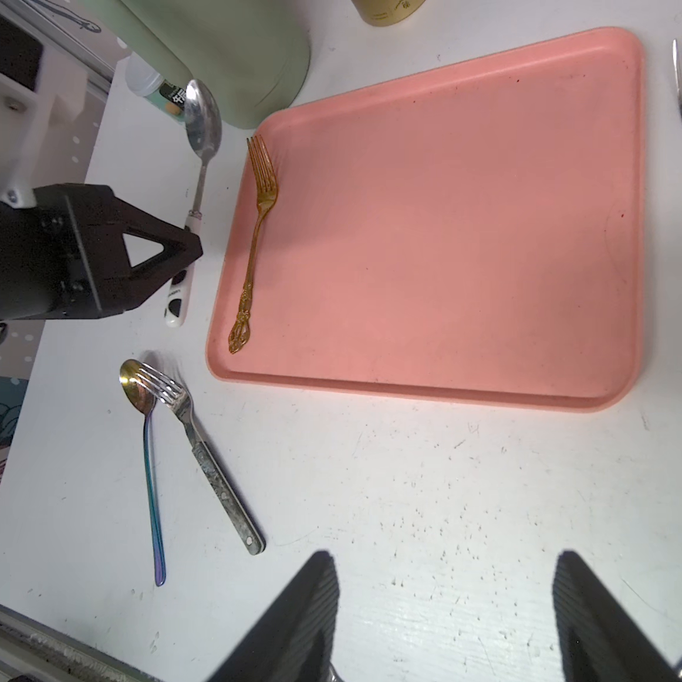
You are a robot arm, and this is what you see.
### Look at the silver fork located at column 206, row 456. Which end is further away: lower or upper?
The upper end.

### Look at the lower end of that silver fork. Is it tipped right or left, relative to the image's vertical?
Right.

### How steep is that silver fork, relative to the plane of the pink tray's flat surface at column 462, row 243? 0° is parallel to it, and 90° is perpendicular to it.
2°.

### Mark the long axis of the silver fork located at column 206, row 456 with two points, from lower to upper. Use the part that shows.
column 258, row 554 and column 152, row 355

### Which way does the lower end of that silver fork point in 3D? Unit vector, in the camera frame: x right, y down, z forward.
x=0.54, y=0.58, z=-0.61

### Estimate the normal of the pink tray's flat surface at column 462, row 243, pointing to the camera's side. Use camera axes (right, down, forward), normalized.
x=-0.58, y=-0.23, z=-0.79

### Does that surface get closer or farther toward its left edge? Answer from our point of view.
Farther.

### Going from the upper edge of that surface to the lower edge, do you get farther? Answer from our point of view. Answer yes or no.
No.

